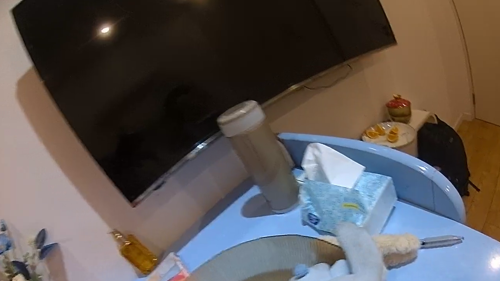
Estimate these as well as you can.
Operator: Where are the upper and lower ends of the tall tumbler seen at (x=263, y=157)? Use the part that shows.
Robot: (x=233, y=106) and (x=291, y=209)
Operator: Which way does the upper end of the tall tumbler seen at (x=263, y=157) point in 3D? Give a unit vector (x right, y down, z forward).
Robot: [-0.47, -0.83, -0.31]
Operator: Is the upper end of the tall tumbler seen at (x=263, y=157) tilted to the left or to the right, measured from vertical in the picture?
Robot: left
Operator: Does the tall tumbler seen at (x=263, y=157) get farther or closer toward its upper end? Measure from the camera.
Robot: closer
